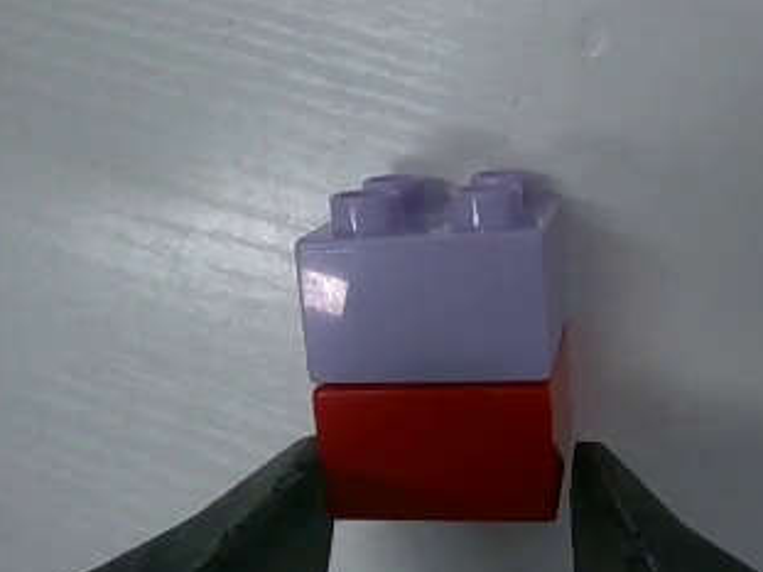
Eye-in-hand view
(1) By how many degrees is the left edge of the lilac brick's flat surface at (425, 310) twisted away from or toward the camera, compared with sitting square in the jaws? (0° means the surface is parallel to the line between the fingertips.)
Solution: away by 8 deg
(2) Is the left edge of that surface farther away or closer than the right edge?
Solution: farther away
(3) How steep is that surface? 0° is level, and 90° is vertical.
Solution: 2 deg
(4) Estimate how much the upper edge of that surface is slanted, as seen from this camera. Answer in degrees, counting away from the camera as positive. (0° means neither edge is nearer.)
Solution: -14
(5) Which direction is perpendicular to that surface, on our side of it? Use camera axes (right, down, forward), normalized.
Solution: x=-0.26, y=0.22, z=-0.94
